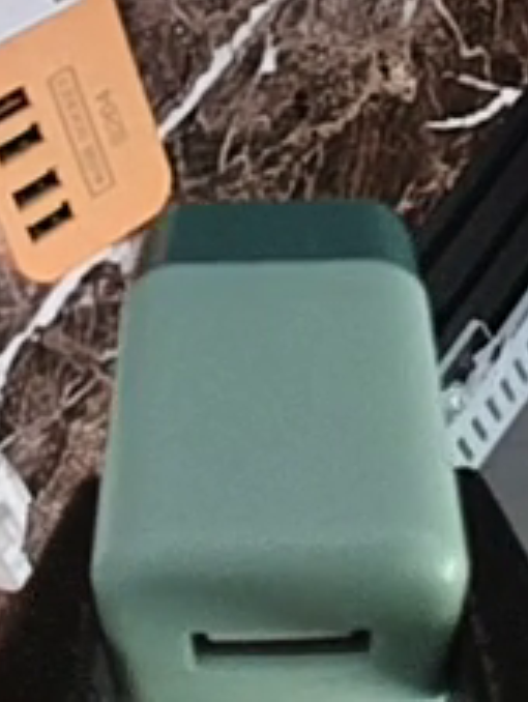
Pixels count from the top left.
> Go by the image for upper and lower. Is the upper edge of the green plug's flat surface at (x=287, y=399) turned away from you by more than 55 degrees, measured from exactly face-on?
no
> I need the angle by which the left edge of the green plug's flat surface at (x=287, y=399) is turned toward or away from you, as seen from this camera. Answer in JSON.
{"direction": "toward", "degrees": 1}
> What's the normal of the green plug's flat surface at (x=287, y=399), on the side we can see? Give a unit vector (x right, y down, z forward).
x=0.00, y=-0.73, z=-0.69
